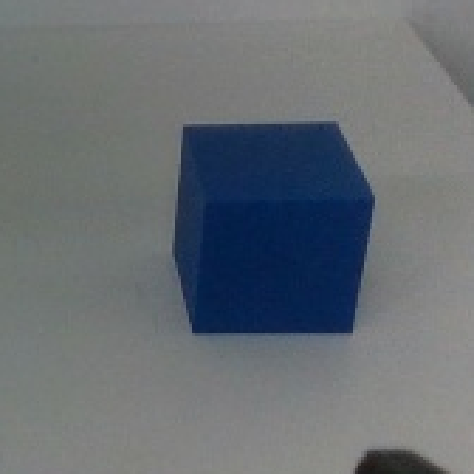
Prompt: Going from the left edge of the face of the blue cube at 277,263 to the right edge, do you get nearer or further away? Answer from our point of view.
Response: Further away.

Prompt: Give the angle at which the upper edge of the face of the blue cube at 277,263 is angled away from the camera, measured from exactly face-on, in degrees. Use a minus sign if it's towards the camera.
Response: -40

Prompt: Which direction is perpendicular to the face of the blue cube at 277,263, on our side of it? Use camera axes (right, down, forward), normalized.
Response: [0.16, 0.61, -0.78]

